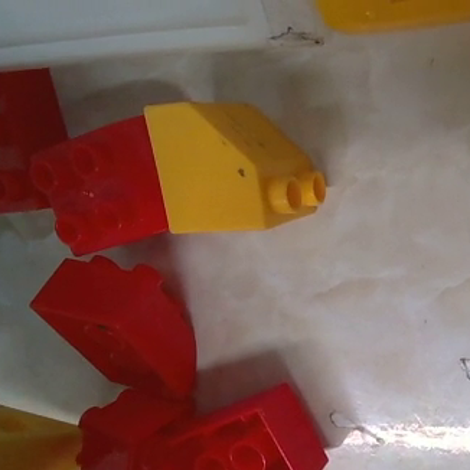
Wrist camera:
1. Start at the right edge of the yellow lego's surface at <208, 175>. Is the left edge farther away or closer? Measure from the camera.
farther away
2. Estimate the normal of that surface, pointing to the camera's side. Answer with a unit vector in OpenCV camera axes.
(-0.53, 0.18, -0.83)
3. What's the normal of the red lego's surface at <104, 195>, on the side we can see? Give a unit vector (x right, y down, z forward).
(-0.51, 0.08, -0.86)
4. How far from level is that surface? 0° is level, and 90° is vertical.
6°
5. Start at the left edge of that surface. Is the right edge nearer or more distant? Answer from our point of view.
nearer
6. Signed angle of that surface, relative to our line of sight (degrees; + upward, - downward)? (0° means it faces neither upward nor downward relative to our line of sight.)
-4
